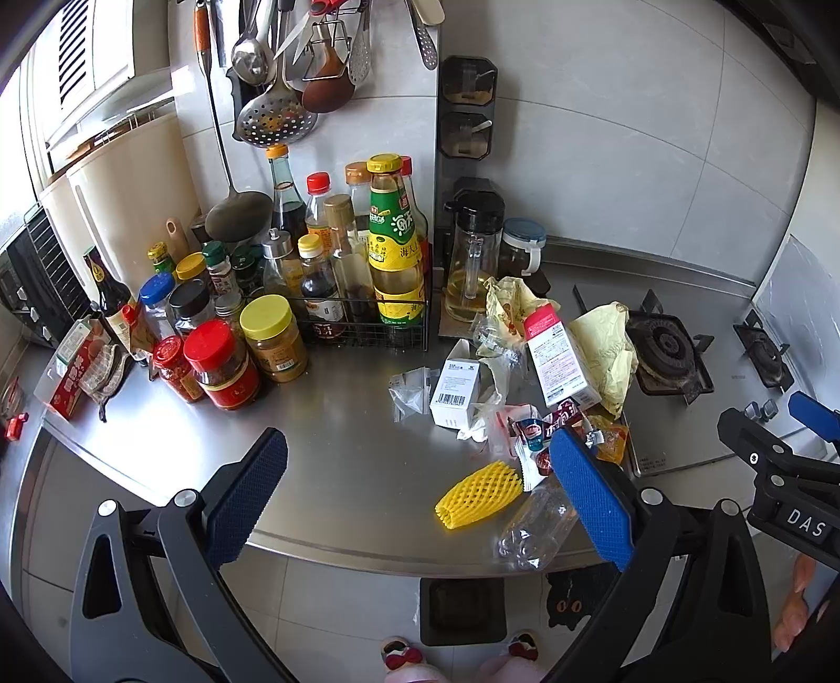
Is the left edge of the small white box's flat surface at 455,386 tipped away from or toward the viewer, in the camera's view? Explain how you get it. Normal (right, down, forward): (-0.21, -0.71, -0.68)
Result: away
